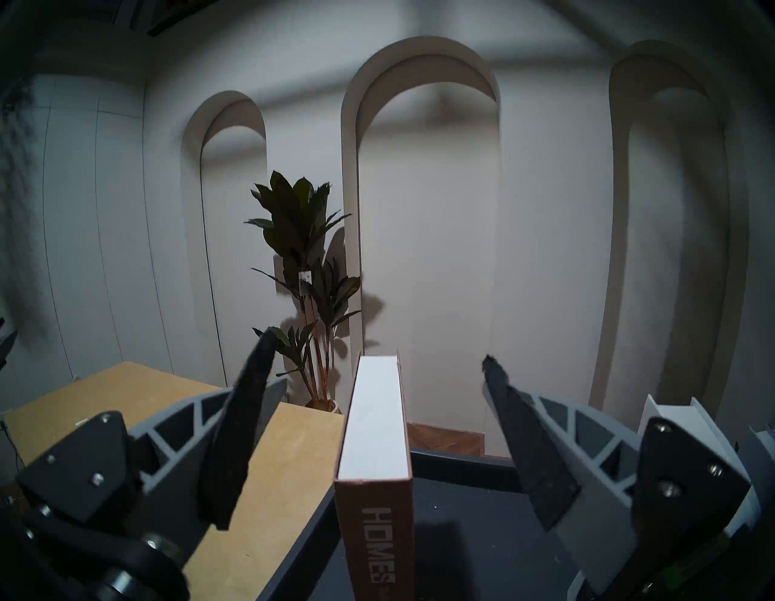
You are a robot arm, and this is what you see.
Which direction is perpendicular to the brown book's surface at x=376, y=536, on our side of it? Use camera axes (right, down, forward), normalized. x=0.05, y=0.23, z=-0.97
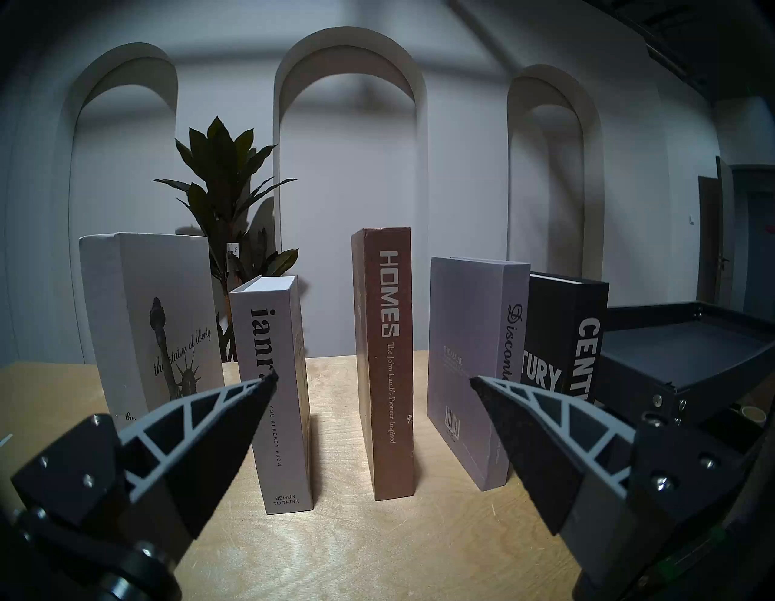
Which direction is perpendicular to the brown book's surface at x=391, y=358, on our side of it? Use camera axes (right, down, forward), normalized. x=0.18, y=0.18, z=-0.97
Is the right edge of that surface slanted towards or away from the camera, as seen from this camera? away
